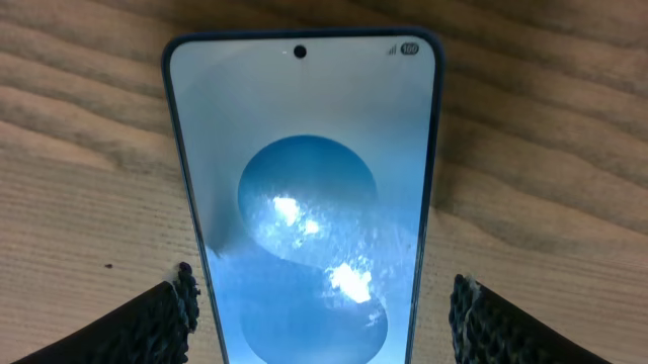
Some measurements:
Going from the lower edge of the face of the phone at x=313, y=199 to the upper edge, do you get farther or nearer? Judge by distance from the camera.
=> nearer
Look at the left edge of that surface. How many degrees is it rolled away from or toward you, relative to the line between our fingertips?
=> 0°
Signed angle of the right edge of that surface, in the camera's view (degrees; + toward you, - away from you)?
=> 3
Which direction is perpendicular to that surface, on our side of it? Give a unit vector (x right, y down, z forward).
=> x=-0.01, y=0.39, z=-0.92
